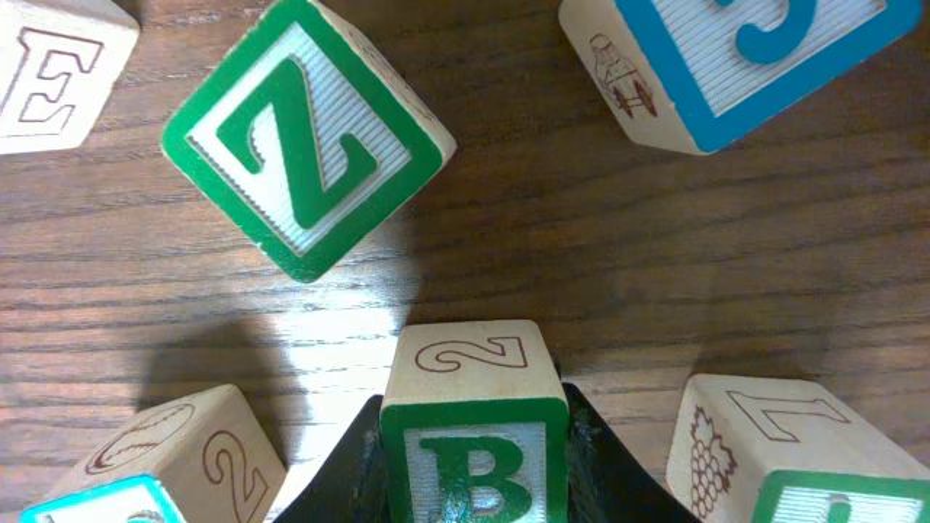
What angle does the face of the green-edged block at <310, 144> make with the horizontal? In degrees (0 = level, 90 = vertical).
1 deg
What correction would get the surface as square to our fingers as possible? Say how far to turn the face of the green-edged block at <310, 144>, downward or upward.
Turn it 8 deg down
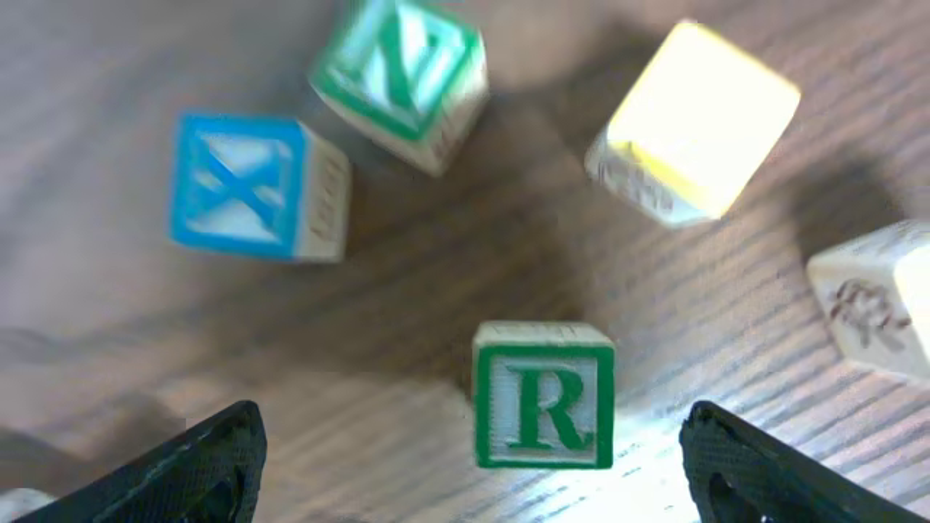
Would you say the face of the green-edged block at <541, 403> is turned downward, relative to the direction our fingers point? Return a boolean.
False
